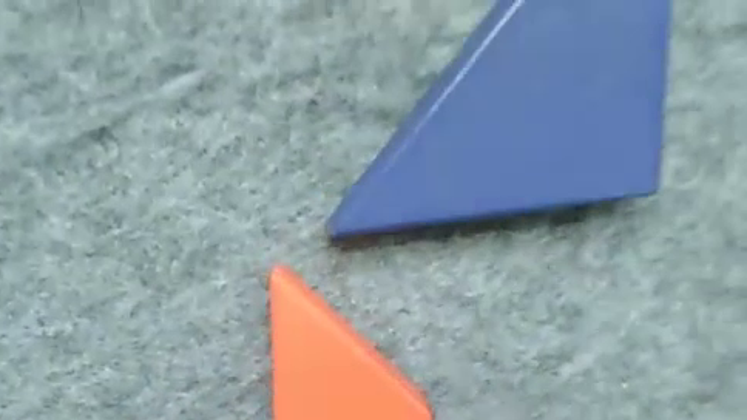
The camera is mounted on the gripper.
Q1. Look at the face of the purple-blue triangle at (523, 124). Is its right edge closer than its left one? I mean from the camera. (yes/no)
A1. No

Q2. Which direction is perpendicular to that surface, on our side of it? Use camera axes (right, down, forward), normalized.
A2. (0.13, 0.16, -0.98)

